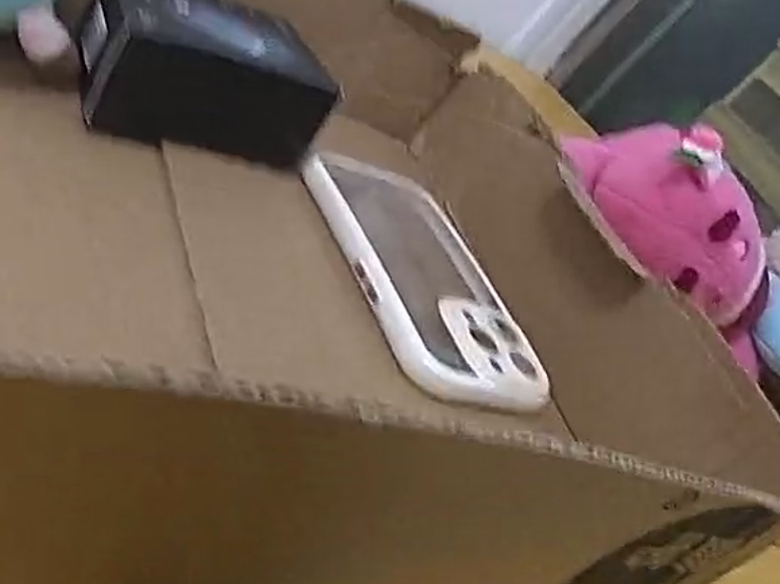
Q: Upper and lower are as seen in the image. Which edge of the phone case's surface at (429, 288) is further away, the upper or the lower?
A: The upper edge
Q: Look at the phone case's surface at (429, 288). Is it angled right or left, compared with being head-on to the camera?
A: Right
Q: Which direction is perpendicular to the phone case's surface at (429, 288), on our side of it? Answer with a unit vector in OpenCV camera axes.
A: [0.52, -0.73, -0.44]
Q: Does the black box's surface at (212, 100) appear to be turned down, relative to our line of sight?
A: Yes
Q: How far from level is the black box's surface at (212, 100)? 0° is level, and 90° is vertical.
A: 85 degrees
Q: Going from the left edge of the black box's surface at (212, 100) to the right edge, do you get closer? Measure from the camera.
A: No
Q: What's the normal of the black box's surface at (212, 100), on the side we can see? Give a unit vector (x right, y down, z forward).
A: [0.36, 0.61, -0.71]
